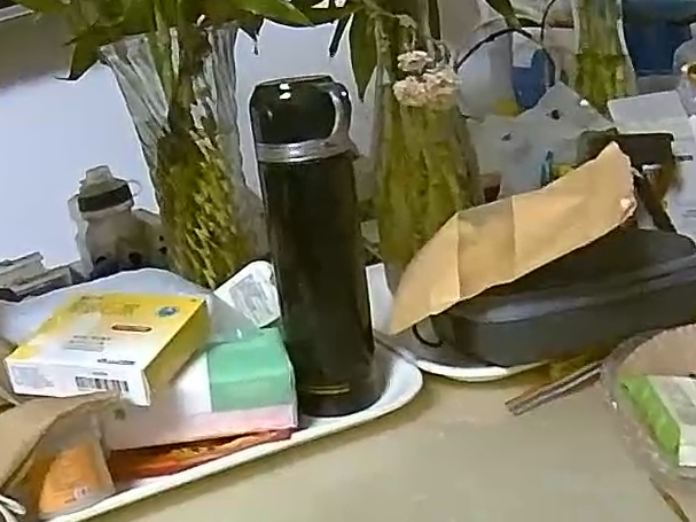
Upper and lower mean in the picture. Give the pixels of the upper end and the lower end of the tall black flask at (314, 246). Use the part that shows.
(292, 78) and (335, 416)
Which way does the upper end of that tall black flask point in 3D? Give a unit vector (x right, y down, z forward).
[-0.10, -0.96, -0.26]
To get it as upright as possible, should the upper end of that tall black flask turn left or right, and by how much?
turn it left by 2 deg
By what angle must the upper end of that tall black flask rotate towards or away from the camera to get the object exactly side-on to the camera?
turn it away from the camera by 15 deg
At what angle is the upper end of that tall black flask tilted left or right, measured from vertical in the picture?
left by 7 deg
